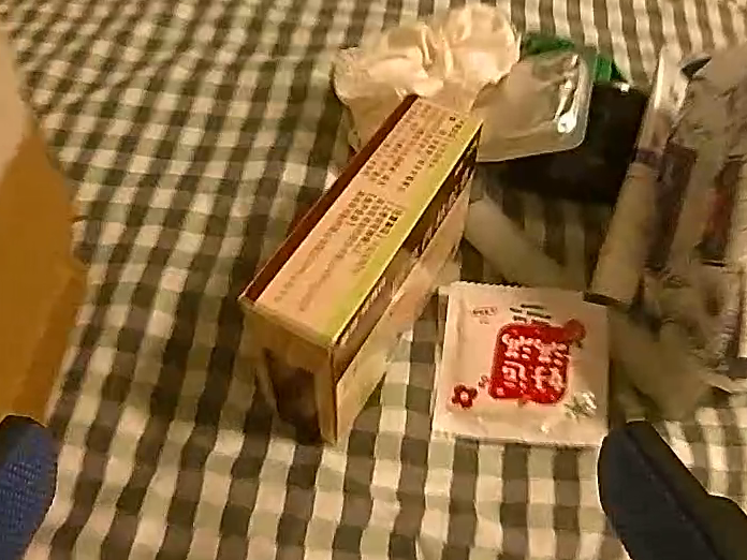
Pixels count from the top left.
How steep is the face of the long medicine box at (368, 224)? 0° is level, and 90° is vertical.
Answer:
3 degrees.
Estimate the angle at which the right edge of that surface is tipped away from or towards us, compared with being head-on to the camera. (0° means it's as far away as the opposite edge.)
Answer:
6 degrees away.
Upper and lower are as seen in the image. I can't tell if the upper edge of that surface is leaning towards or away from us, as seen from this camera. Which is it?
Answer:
Away.
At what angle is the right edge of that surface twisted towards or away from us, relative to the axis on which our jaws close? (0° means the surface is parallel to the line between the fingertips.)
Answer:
1 degree away.
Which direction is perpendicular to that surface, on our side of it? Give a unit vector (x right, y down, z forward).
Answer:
(0.08, -0.57, -0.82)
